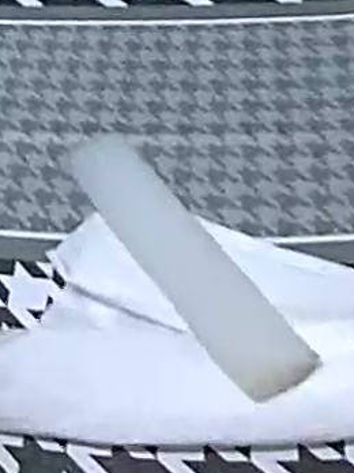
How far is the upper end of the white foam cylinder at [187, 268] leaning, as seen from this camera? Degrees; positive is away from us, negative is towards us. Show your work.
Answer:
Ends: upper [87, 141]; lower [292, 389]
Axis, lower to upper (right, down, forward): [-0.53, -0.67, 0.52]
Result: 30
